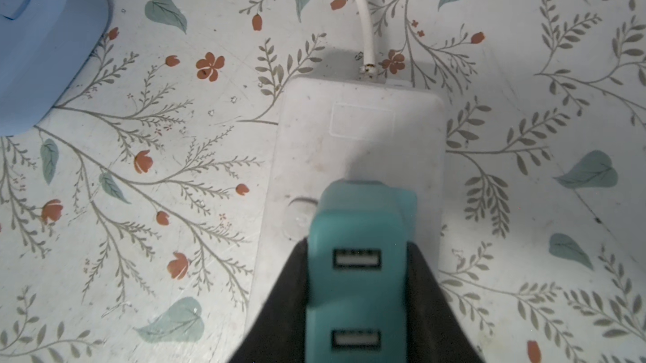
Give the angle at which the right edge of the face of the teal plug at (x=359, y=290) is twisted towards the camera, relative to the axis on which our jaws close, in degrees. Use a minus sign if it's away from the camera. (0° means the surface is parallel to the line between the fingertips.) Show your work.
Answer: Normal (right, down, forward): (-0.10, 0.18, -0.98)
Line between the fingertips: (0.99, 0.01, -0.10)
Result: 0
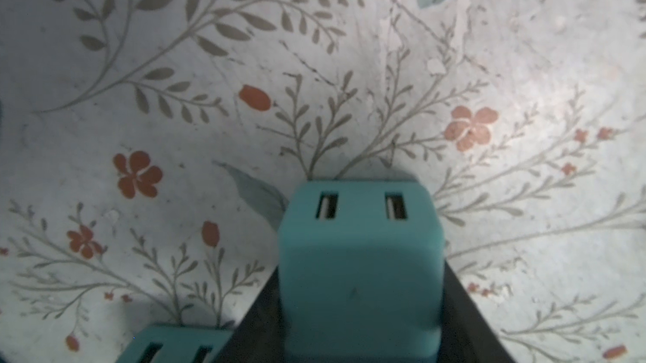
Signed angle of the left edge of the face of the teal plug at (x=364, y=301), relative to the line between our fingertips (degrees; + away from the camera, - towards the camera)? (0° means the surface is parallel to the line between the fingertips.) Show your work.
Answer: Normal (right, down, forward): (-0.14, 0.39, -0.91)
Line between the fingertips: (0.99, 0.01, -0.11)
Result: 2
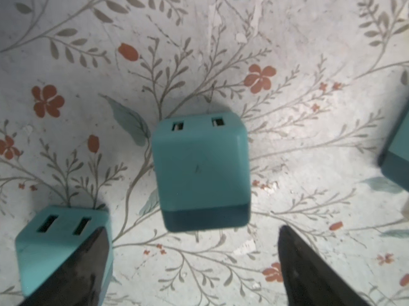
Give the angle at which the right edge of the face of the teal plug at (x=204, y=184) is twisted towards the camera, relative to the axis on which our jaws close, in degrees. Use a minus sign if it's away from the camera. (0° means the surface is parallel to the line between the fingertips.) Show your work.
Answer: Normal (right, down, forward): (0.03, 0.44, -0.90)
Line between the fingertips: (1.00, -0.01, 0.07)
Result: 2
